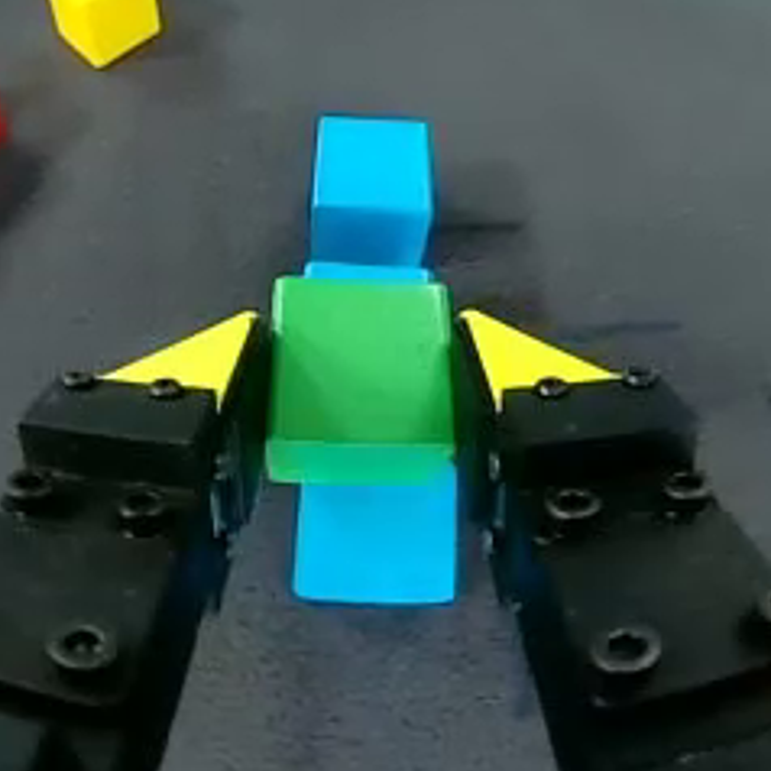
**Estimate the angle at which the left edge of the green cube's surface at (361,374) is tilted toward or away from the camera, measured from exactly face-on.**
toward by 1°

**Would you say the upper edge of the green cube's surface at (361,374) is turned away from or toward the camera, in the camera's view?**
away

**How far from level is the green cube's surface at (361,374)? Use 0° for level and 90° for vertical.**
1°

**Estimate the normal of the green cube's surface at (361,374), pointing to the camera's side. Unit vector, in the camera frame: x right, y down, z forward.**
[0.05, -0.35, -0.94]

